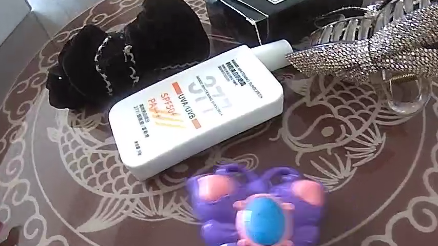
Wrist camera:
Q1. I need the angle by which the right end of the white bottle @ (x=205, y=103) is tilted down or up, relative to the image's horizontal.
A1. Up by 29°.

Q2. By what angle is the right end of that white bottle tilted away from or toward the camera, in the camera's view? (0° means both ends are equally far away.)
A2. Away by 12°.

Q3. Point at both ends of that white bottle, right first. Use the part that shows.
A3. (x=296, y=58) and (x=119, y=157)

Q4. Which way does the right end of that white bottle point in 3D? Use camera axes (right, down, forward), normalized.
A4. [0.85, -0.49, 0.19]

